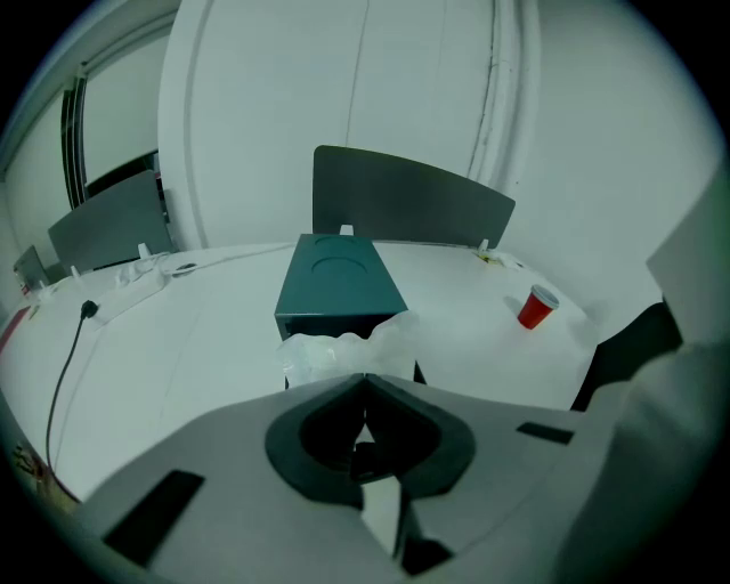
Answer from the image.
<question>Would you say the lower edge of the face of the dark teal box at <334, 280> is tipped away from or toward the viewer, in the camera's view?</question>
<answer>toward</answer>
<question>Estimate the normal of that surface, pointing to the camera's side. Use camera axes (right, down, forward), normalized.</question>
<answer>x=0.13, y=-0.78, z=-0.61</answer>
